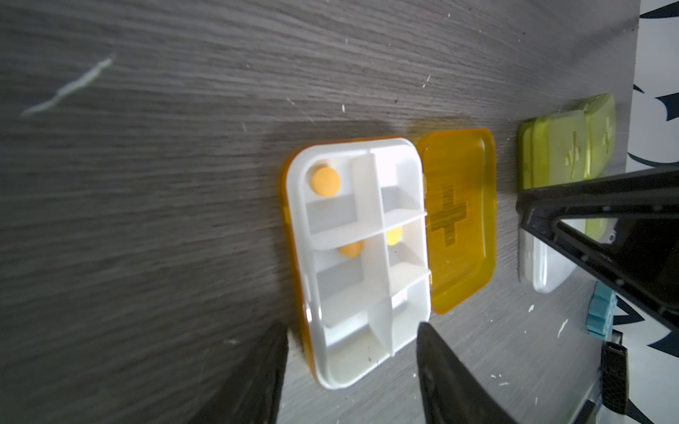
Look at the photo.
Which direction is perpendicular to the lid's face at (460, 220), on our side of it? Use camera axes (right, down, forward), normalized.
[0.52, 0.11, -0.84]
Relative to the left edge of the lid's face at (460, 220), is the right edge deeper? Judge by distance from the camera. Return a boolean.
true
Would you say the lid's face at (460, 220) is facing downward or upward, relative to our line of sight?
down
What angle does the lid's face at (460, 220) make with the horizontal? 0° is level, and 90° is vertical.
0°
